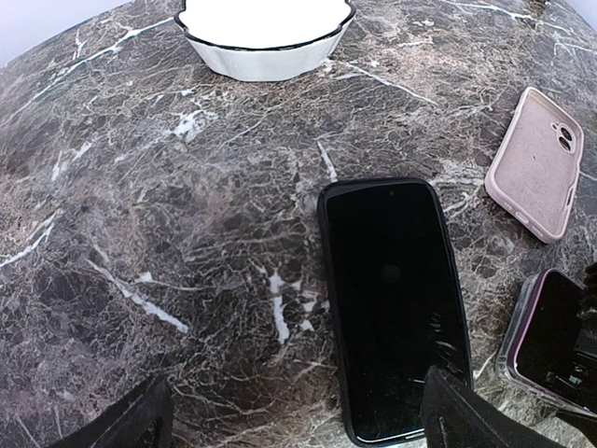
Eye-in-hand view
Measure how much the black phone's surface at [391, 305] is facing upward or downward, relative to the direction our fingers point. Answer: 43 deg upward.
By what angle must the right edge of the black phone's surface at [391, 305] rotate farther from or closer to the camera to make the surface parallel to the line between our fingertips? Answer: 0 deg.
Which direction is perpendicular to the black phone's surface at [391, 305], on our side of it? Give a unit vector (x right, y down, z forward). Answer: (0.01, -0.34, -0.94)
